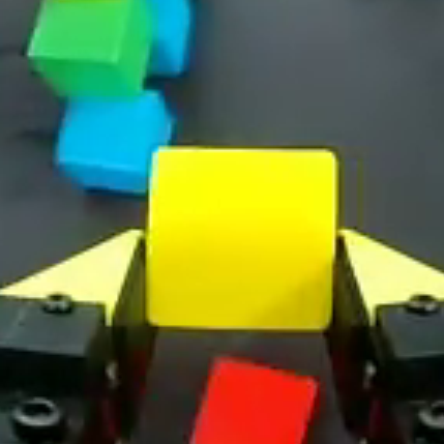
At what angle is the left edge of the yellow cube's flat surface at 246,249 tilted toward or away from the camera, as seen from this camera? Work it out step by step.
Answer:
Normal (right, down, forward): (0.01, 0.07, -1.00)
Result: 3° toward the camera
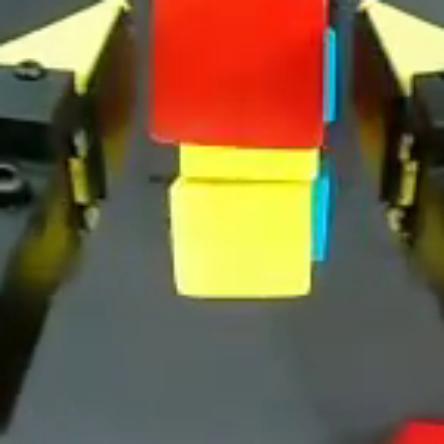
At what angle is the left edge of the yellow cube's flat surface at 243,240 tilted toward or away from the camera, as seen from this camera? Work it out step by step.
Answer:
Normal (right, down, forward): (-0.10, 0.32, -0.94)
Result: 4° away from the camera
